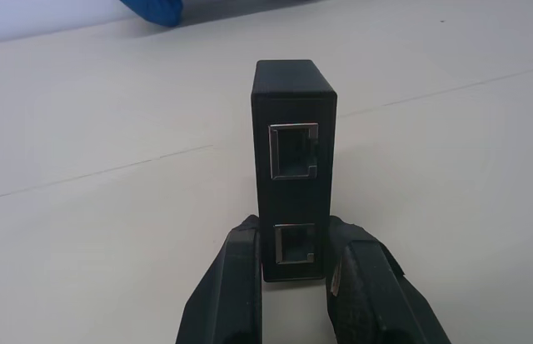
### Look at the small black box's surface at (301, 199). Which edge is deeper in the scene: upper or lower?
lower

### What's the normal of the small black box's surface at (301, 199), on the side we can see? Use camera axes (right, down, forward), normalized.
[-0.08, 0.29, -0.95]

